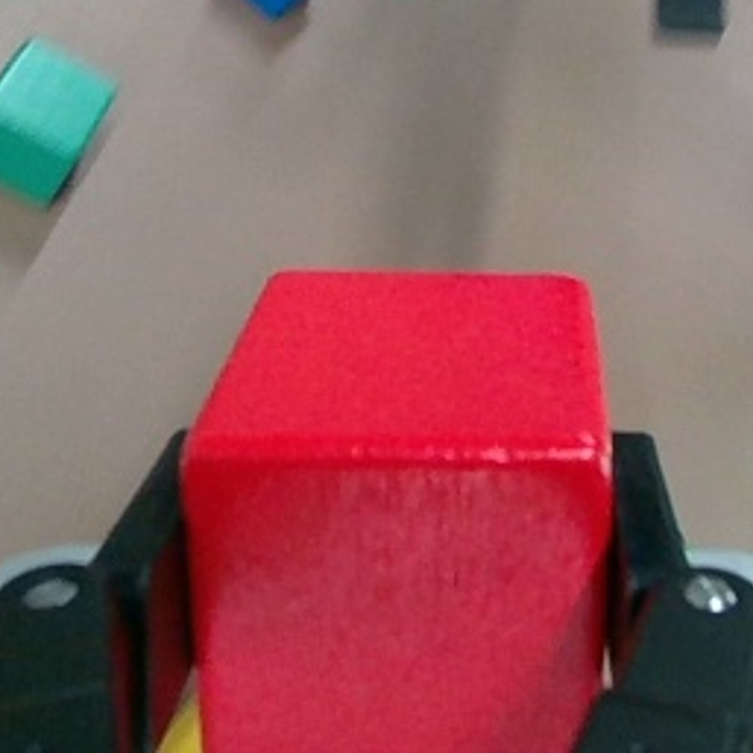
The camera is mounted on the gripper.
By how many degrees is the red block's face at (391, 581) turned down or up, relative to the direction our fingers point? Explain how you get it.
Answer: Normal (right, down, forward): [-0.05, 0.42, -0.91]
Fingers: [0.09, -0.35, 0.93]
Result: Down by 4 deg.
